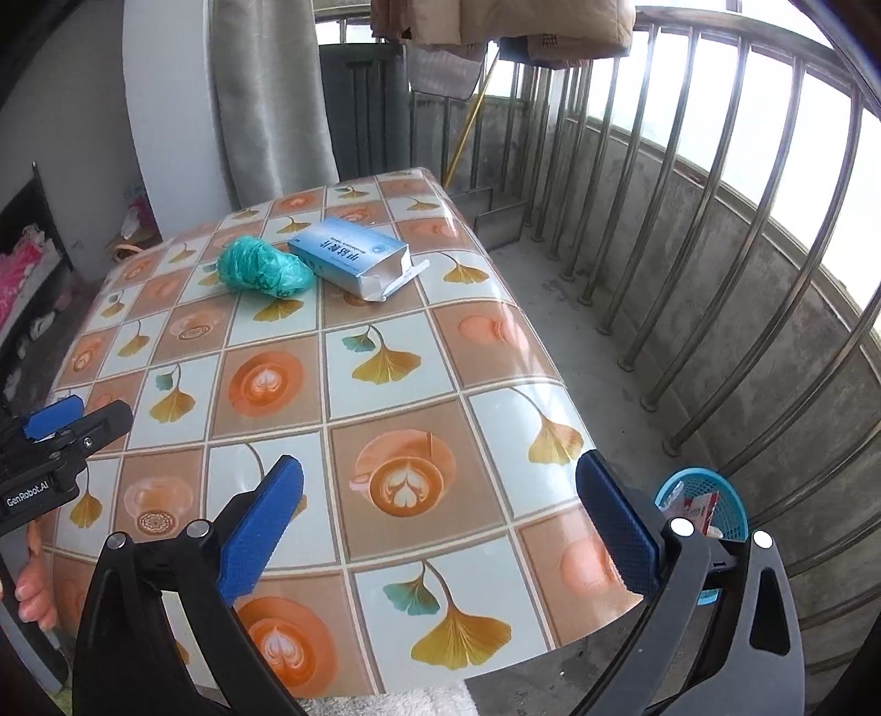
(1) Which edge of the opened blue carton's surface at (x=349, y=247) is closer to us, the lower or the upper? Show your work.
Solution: Normal (right, down, forward): [0.00, -0.64, -0.77]
Result: the lower edge
